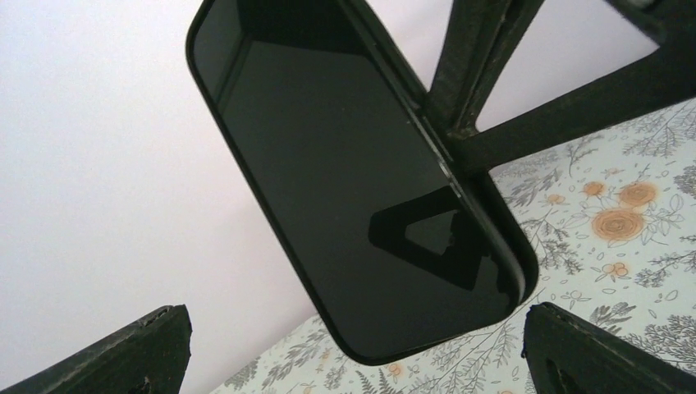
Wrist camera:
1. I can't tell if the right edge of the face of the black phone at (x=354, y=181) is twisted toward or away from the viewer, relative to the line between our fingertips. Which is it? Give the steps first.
Normal (right, down, forward): x=-0.55, y=0.20, z=-0.81
Line between the fingertips: x=1.00, y=-0.01, z=-0.03
Result: Toward.
